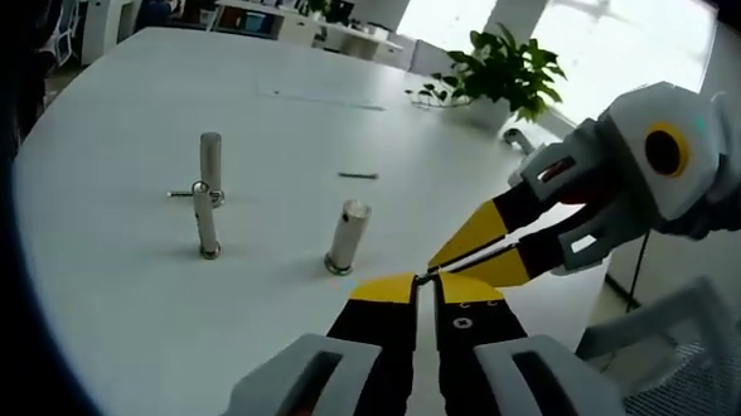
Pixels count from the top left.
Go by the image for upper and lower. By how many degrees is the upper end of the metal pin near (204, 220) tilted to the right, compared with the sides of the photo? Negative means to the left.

-9

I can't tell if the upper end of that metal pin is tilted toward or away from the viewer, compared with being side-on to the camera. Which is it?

Toward

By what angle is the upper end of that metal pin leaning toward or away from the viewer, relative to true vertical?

0°

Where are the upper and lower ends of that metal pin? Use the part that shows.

(200, 181) and (212, 259)

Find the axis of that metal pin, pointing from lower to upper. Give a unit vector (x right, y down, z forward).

x=0.30, y=-0.73, z=-0.61

